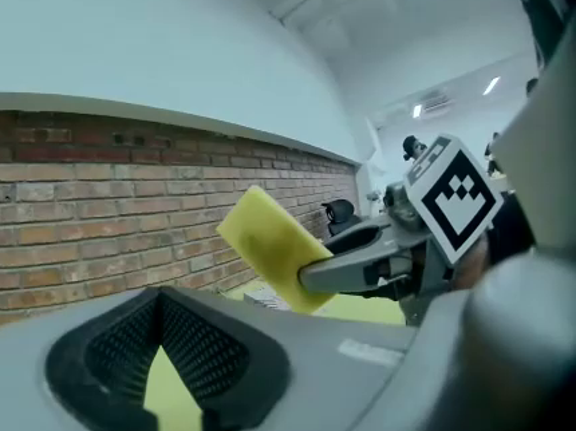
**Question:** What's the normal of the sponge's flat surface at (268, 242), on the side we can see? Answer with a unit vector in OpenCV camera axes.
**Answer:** [0.09, 0.06, -0.99]

